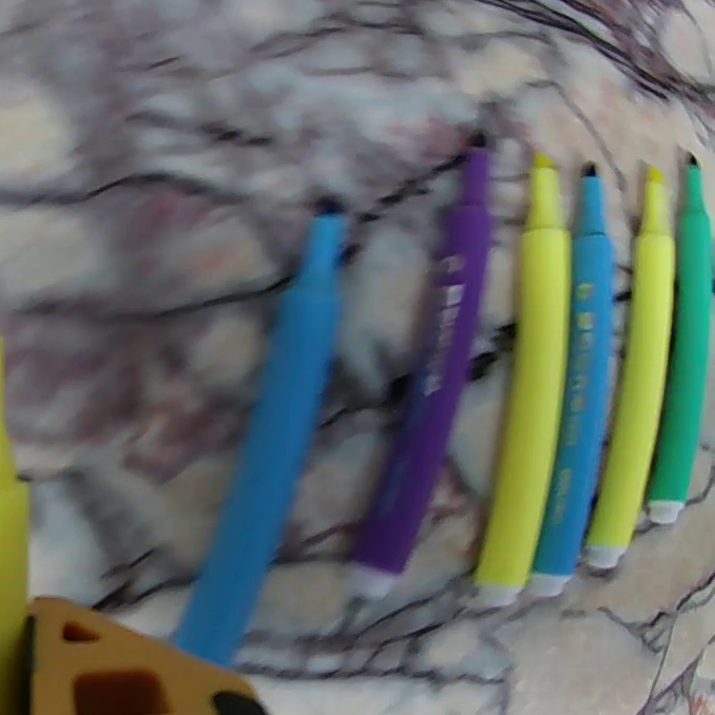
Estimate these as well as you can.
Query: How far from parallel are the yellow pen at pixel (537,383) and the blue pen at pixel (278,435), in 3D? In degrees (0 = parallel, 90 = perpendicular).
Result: 4 degrees
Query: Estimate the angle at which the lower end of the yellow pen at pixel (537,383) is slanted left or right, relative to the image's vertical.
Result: 6 degrees left
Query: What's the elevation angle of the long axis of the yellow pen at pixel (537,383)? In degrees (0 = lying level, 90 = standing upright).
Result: 1 degree
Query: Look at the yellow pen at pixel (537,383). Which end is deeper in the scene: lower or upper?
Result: upper
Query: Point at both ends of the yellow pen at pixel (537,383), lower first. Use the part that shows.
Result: (492,606) and (540,154)
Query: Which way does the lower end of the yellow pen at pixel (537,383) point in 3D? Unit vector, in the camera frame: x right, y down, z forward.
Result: x=-0.13, y=0.97, z=-0.20
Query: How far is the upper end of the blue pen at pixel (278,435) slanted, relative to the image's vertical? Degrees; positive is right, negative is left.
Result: 16
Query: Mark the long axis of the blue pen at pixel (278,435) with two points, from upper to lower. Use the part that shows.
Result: (329,202) and (199,658)
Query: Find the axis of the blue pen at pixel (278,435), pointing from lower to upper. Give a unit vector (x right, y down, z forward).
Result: x=0.19, y=-0.96, z=0.22
